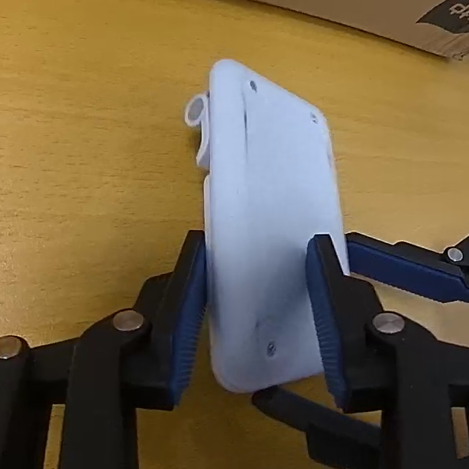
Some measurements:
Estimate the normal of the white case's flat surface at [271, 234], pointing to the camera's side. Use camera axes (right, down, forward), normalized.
(0.56, -0.17, -0.81)
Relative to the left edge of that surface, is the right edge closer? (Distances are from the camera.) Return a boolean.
False
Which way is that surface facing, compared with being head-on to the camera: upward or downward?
Up.
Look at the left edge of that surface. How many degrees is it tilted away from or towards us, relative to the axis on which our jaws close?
36° towards.
